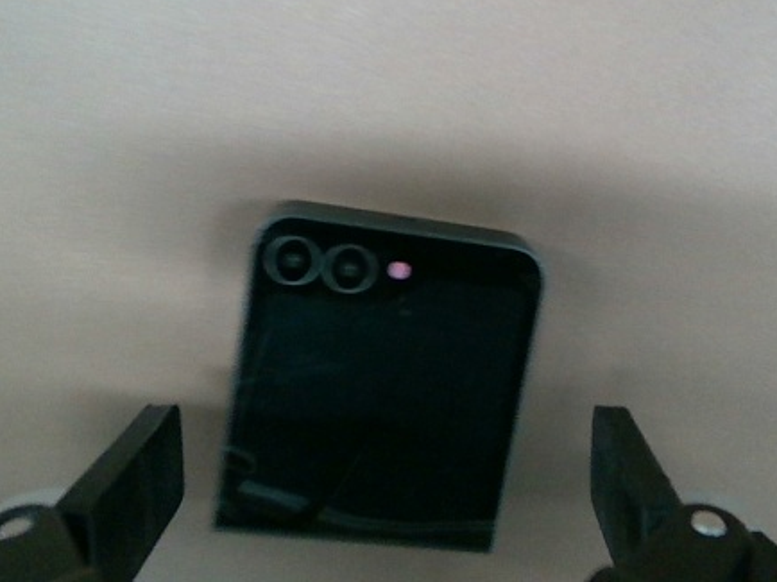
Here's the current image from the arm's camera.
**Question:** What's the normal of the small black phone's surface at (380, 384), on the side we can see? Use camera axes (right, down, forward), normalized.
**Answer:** x=0.03, y=0.32, z=-0.95

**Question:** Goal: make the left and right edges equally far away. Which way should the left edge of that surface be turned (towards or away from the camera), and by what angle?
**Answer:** turn it away from the camera by 1°

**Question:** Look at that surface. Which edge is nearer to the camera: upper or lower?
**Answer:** the upper edge

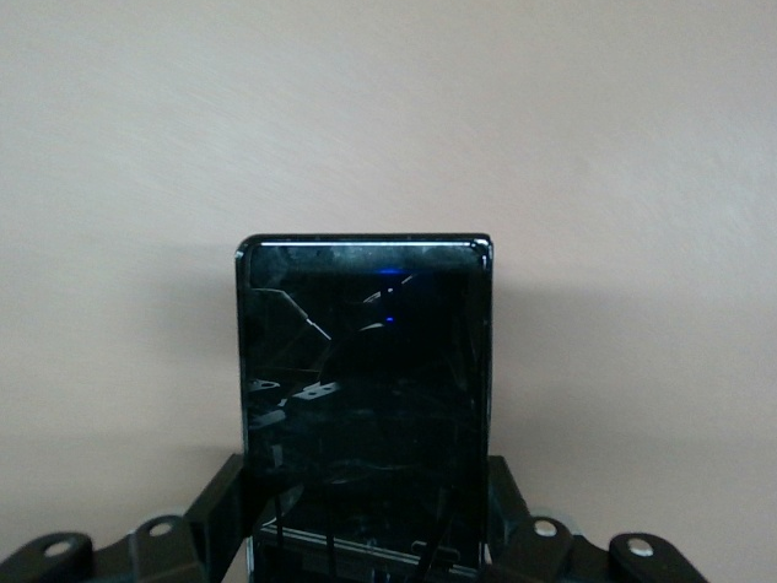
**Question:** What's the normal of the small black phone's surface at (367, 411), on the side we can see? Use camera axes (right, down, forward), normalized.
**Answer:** x=-0.06, y=0.11, z=-0.99

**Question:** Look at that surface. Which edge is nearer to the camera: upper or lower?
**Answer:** the upper edge

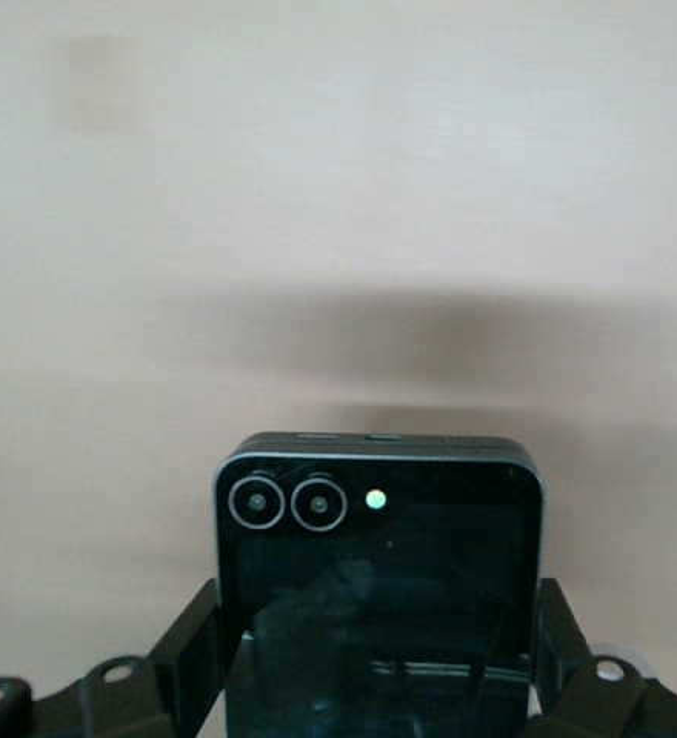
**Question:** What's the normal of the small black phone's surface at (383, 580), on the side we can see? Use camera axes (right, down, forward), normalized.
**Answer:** x=-0.12, y=0.23, z=-0.97

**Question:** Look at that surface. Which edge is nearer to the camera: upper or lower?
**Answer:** the upper edge

